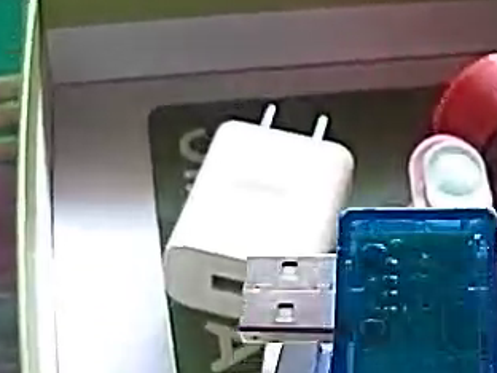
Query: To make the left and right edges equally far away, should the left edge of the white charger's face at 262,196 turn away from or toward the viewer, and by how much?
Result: Turn it 2° away from the viewer.
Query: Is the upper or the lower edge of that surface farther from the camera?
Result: The upper edge.
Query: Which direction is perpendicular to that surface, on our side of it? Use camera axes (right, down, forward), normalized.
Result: x=0.02, y=-0.68, z=-0.74
